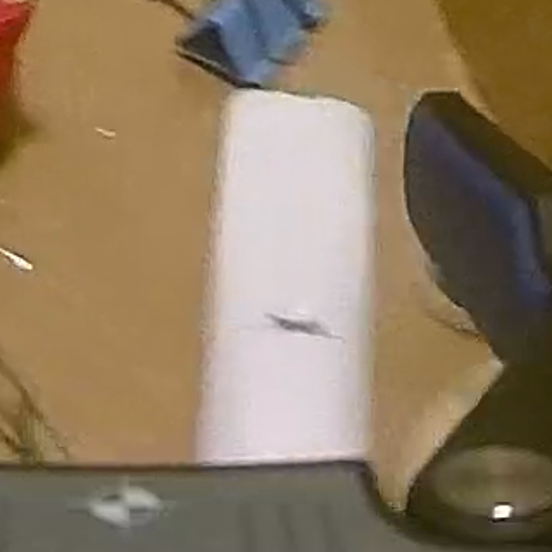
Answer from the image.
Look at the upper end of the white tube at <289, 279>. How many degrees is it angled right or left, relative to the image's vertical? 1 degree right.
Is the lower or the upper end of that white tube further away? Upper.
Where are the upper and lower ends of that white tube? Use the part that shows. <291, 92> and <284, 465>
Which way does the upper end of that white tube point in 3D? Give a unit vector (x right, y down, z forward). (0.01, -0.76, 0.65)
